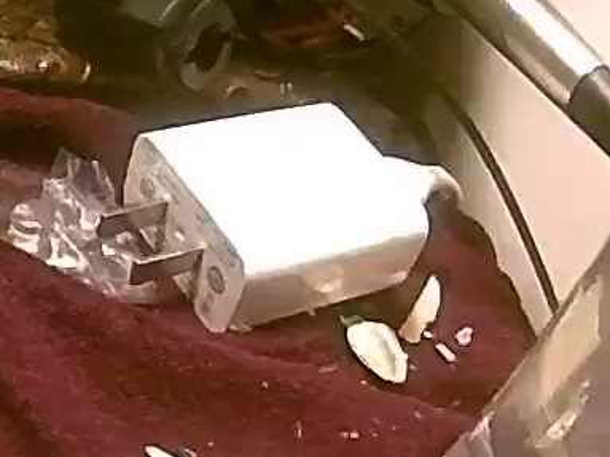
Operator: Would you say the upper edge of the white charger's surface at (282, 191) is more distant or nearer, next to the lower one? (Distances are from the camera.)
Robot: More distant
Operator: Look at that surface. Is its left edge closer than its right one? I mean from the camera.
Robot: Yes
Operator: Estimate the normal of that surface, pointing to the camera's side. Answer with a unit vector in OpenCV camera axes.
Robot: (0.39, -0.68, -0.63)
